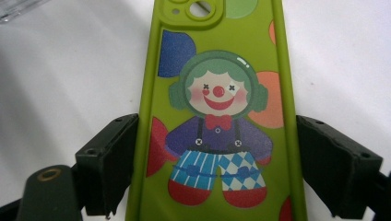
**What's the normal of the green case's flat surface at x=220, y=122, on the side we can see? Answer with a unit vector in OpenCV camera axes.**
x=-0.01, y=-0.33, z=-0.95

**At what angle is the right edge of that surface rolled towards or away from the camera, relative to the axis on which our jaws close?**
towards the camera by 1°

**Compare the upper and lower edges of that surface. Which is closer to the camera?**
the lower edge

